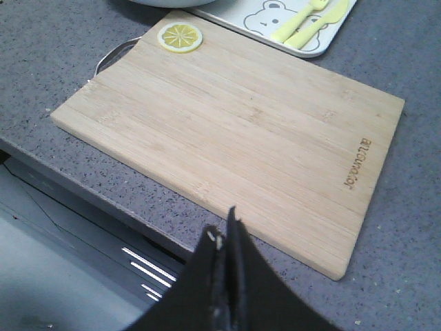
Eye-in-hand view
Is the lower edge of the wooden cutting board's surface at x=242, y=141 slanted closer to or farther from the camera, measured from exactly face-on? closer to the camera
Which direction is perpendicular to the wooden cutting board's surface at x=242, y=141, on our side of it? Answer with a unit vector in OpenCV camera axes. (0.06, -0.53, -0.85)
